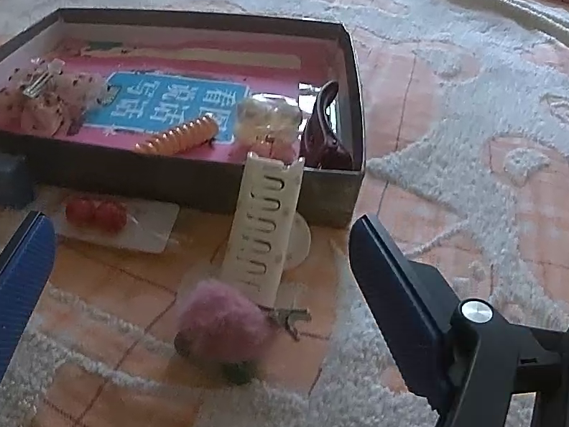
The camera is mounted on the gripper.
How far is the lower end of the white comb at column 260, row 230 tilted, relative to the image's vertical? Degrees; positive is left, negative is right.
11
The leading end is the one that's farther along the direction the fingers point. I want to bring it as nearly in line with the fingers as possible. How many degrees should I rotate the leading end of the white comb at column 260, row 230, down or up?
Turn it 54° down.
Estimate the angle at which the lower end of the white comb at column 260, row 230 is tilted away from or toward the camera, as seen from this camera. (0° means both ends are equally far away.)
7° toward.
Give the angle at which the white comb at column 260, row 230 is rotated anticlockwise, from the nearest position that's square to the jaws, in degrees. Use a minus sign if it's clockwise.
-15
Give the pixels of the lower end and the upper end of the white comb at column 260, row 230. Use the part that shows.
column 245, row 304 and column 273, row 155
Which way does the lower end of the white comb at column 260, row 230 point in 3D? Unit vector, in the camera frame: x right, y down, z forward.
(-0.16, 0.97, -0.16)
